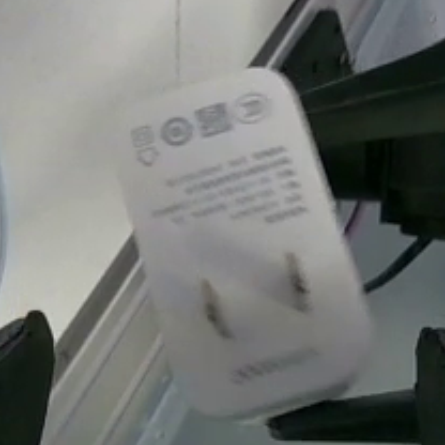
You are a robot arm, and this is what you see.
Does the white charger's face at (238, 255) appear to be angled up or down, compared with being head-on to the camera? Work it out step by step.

Normal (right, down, forward): x=-0.03, y=-0.26, z=-0.97
Result: up

